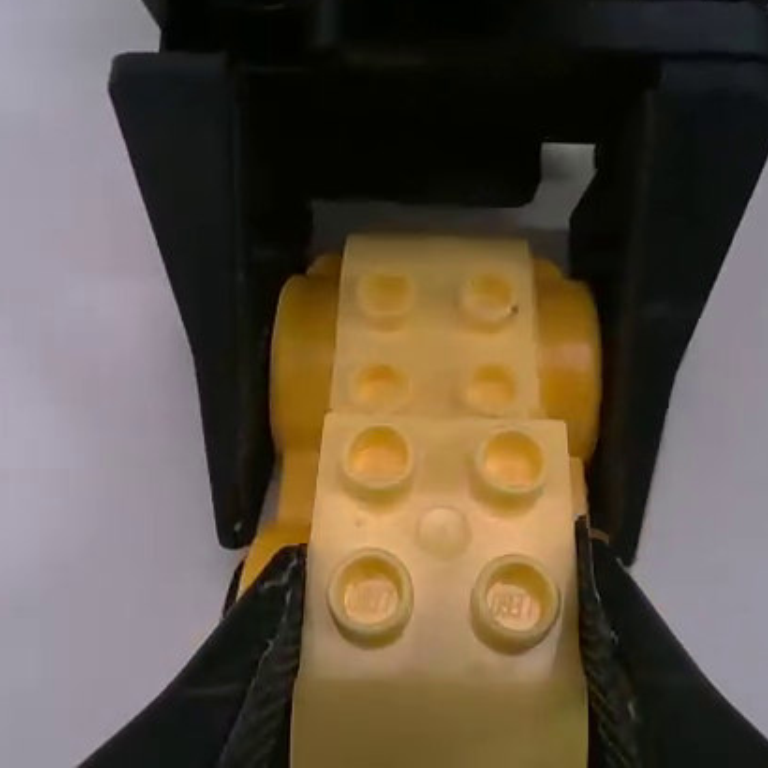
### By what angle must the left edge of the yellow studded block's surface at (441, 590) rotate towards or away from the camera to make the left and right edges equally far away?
0°.

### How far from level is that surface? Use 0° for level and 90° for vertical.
4°.

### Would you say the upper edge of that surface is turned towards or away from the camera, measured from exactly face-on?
Away.

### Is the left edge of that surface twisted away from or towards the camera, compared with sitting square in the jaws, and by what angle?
1° away.

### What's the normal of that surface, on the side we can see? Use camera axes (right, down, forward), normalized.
x=-0.06, y=-0.43, z=-0.90

